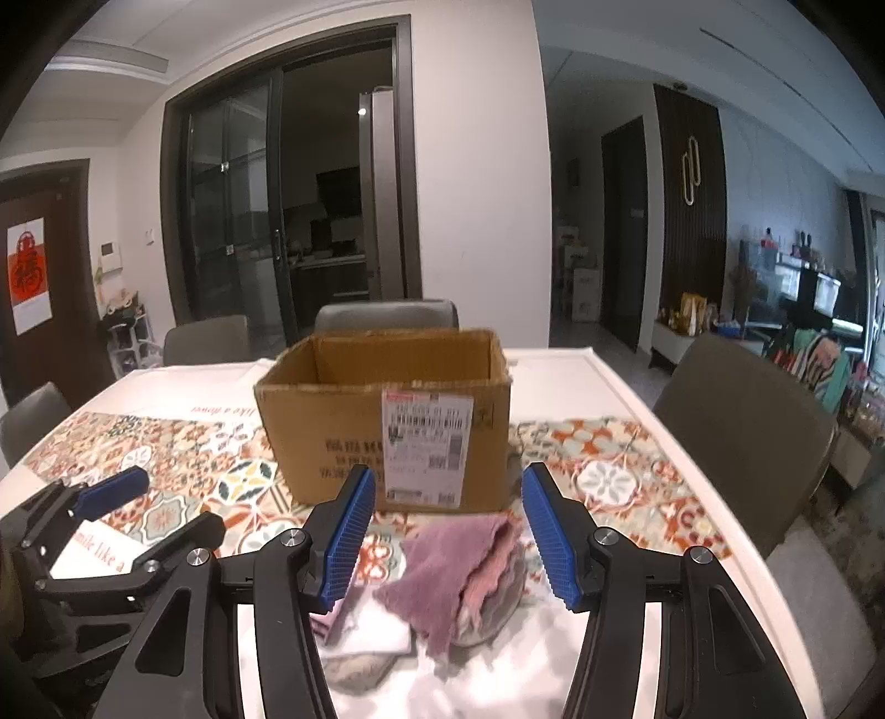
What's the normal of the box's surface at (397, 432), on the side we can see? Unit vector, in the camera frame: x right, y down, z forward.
x=-0.05, y=0.39, z=-0.92

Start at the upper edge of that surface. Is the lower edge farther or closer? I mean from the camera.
Farther

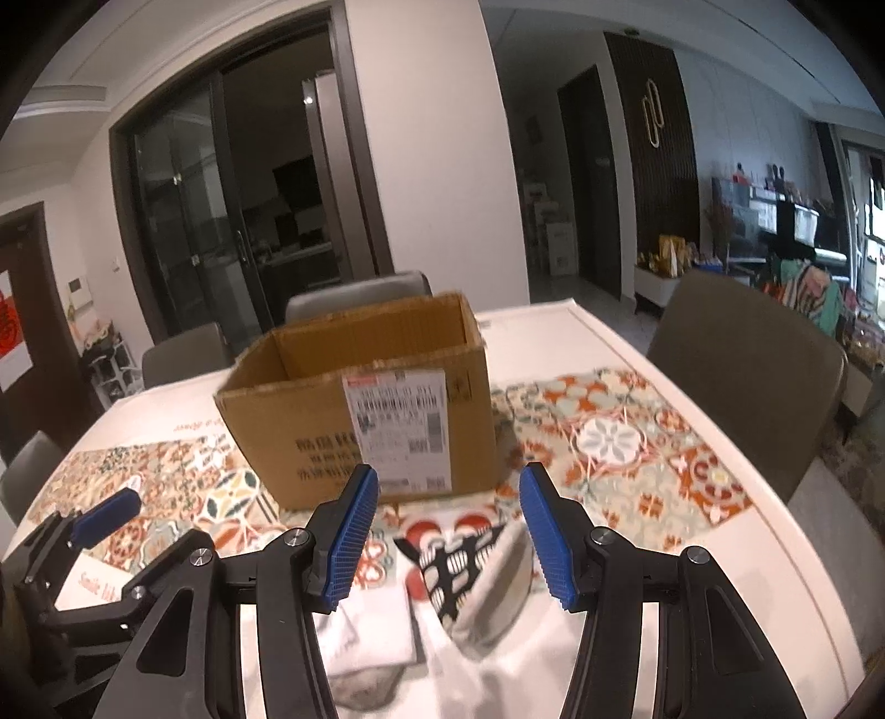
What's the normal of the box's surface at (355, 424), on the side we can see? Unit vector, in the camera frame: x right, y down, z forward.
x=0.04, y=0.47, z=-0.88

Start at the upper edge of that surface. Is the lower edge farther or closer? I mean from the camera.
Farther

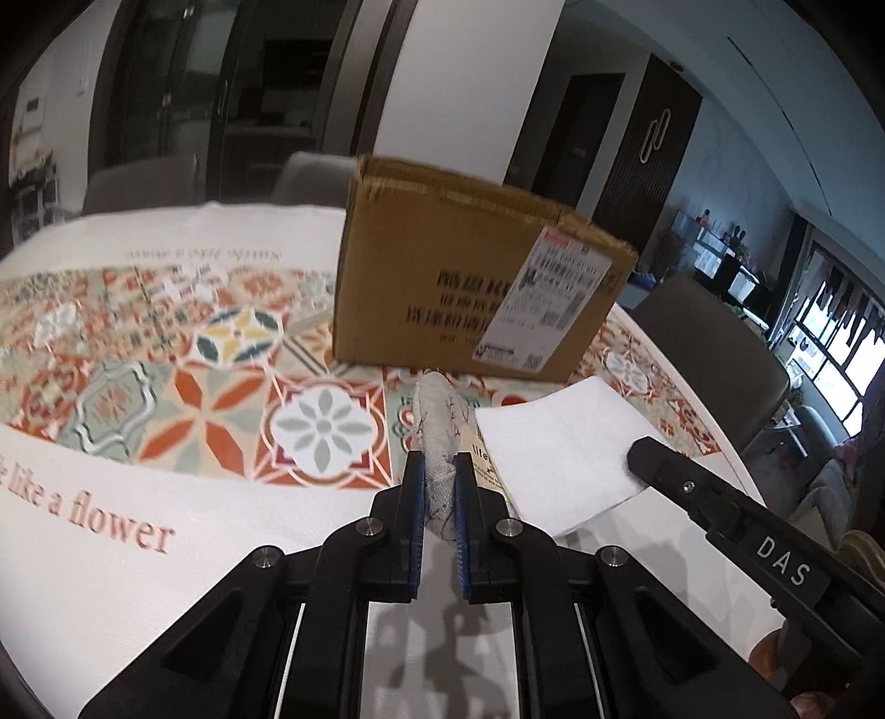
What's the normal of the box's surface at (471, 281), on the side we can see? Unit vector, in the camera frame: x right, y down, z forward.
x=0.16, y=0.66, z=-0.74

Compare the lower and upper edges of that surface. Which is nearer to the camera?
Upper

